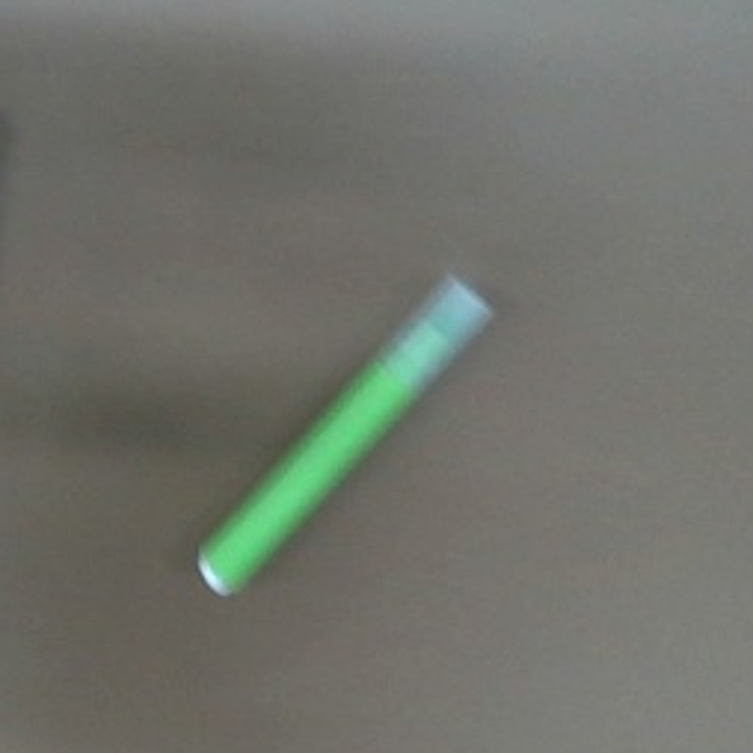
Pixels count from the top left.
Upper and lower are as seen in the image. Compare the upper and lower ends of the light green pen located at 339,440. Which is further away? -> Lower
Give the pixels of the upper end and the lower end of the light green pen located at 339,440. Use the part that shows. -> 474,291 and 207,584
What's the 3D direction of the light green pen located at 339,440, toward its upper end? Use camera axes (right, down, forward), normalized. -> x=0.65, y=-0.74, z=-0.19
